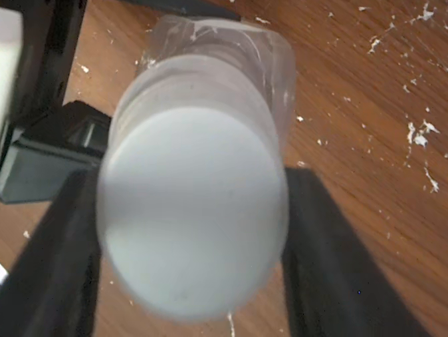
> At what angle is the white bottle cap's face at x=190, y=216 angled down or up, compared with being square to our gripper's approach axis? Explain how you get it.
Normal (right, down, forward): [0.08, 0.36, -0.93]
Fingers: [-0.07, -0.79, 0.61]
Result: 30 degrees up
